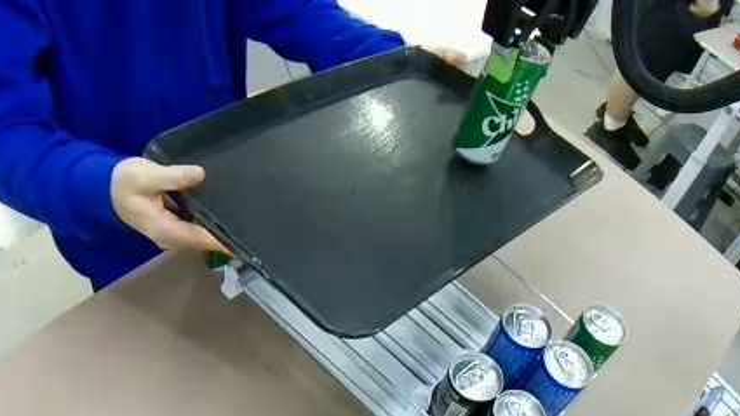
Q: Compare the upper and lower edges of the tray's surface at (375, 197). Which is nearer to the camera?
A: lower
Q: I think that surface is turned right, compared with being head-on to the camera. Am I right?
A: yes
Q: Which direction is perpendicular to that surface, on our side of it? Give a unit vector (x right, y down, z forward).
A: [0.16, -0.73, -0.66]
